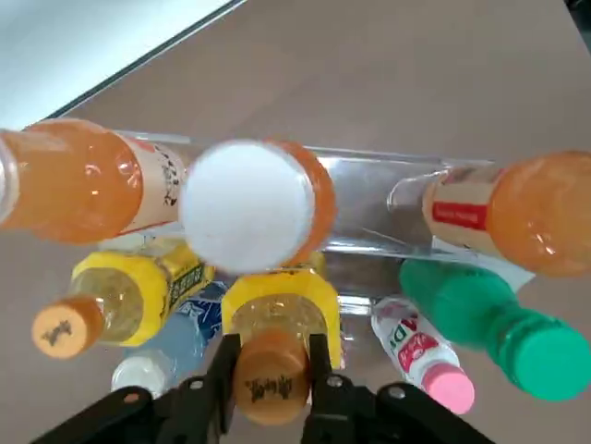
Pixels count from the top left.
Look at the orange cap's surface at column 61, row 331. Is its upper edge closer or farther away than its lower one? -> Closer.
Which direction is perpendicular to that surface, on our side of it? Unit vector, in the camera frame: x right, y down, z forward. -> (0.00, 0.08, -1.00)
